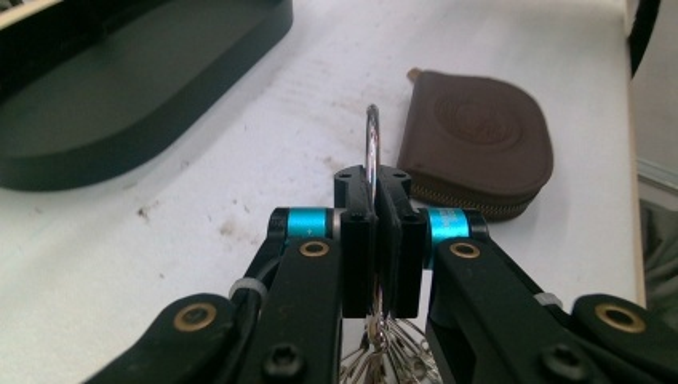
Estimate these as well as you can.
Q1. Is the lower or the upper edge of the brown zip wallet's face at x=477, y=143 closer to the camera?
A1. The lower edge.

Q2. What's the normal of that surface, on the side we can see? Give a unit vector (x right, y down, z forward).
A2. (0.03, -0.60, -0.80)

